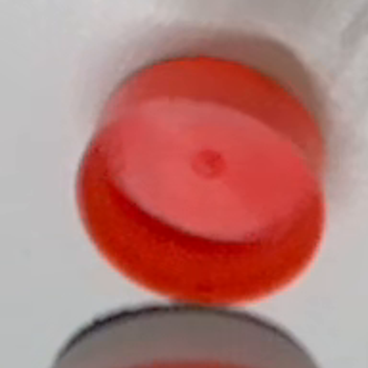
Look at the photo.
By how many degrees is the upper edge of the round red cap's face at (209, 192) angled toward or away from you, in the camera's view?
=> 41 degrees toward me.
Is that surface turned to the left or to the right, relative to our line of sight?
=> To the left.
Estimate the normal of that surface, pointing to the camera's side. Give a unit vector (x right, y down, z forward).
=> (-0.14, 0.64, -0.75)
